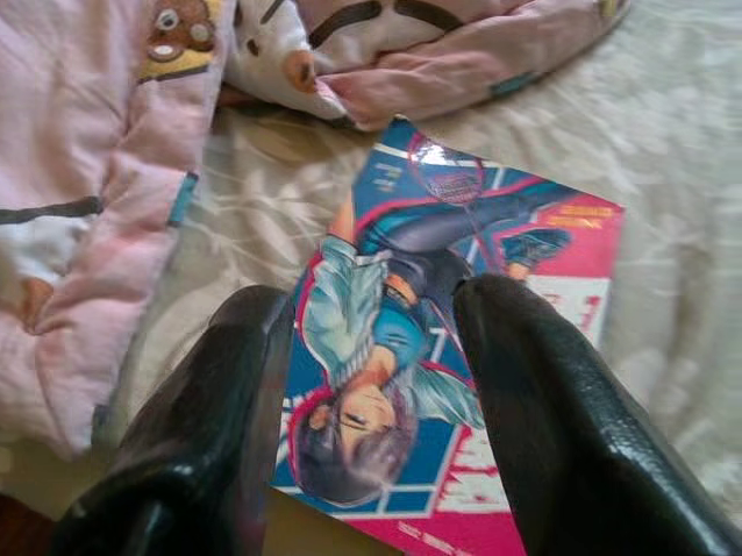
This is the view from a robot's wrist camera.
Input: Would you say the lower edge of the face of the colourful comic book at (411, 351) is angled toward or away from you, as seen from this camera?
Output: toward me
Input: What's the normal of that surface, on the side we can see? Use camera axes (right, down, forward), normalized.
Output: [0.04, -0.44, -0.90]
